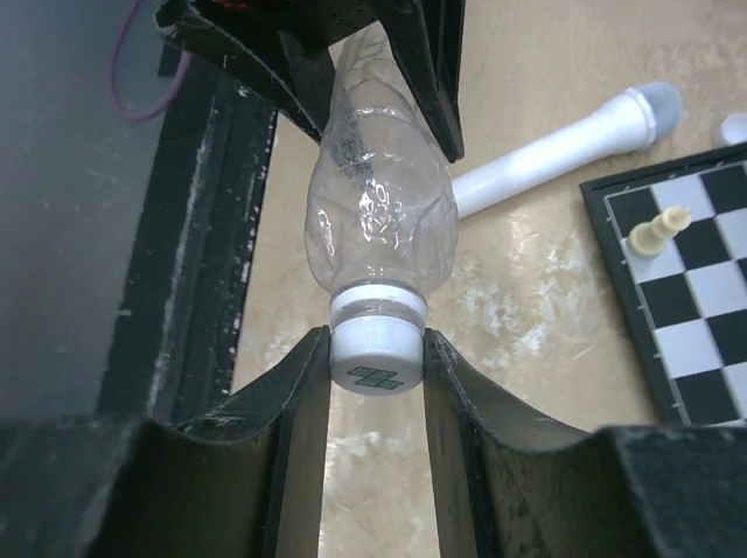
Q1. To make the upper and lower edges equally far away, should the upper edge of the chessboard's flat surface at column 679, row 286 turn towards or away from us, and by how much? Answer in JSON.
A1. {"turn": "towards", "degrees": 13}

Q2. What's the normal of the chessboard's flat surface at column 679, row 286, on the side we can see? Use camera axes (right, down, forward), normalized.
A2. (-0.15, -0.23, -0.96)

